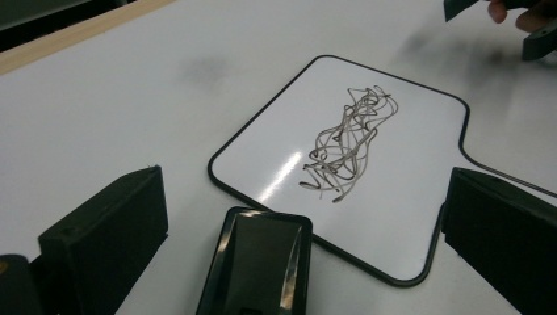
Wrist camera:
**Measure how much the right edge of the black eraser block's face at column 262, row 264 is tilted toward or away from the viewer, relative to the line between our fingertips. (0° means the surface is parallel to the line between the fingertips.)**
1° away.

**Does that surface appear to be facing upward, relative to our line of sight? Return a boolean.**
True

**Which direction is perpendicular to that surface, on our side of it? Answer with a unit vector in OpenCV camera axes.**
(0.01, -0.64, -0.77)

